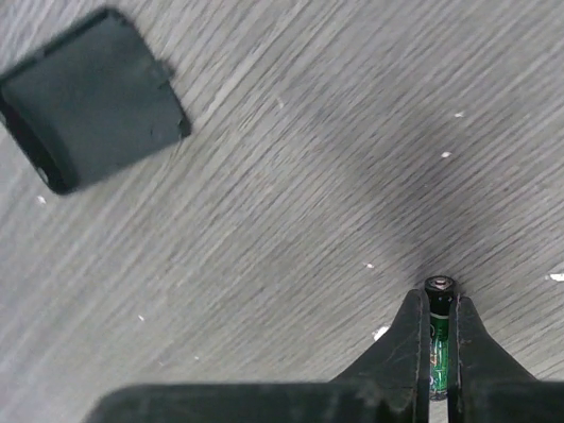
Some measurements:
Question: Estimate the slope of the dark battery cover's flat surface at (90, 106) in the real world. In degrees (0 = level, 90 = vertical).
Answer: 1 degree

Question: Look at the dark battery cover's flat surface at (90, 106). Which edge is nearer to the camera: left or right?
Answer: right

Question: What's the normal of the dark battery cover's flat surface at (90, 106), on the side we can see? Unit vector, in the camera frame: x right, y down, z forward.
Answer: [-0.46, 0.31, -0.83]

